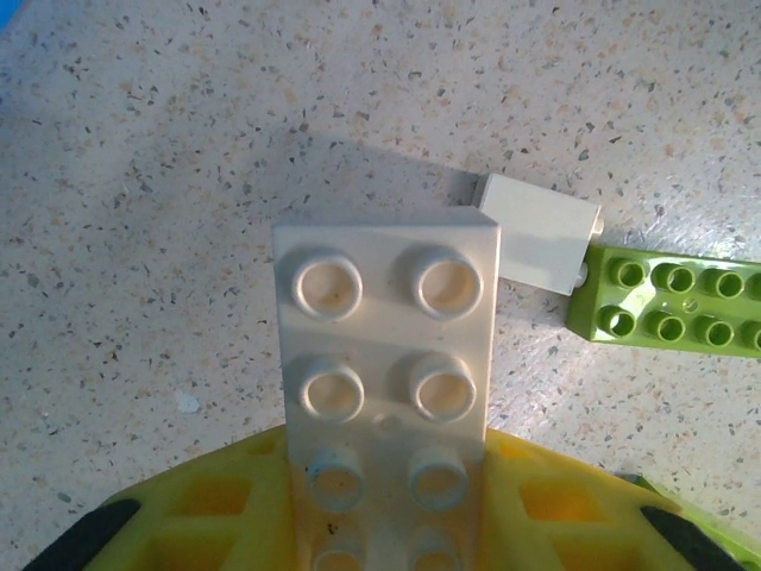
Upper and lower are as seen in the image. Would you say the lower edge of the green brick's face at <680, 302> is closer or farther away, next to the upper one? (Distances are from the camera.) Farther away.
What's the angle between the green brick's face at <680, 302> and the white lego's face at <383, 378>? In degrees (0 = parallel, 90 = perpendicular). 7°.
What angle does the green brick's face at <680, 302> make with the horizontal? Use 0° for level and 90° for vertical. 0°.
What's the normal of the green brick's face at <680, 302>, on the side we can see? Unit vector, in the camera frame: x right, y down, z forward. [0.01, 0.14, -0.99]
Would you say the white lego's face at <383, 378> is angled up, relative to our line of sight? No.
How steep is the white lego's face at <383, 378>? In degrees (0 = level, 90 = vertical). 6°.
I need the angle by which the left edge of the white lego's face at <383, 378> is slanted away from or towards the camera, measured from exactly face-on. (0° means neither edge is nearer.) 4° towards.
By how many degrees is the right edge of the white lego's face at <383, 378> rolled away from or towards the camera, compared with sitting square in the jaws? 4° away.
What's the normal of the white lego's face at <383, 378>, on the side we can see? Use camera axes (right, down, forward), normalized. [0.05, 0.25, -0.97]
